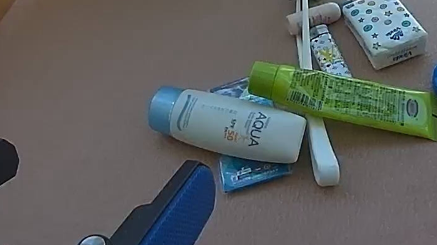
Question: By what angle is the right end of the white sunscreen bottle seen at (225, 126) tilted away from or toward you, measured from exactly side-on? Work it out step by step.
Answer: Ends: right (302, 146); left (150, 103)
Axis, left to right (right, down, forward): x=0.83, y=0.22, z=-0.51
Result: 31° toward.

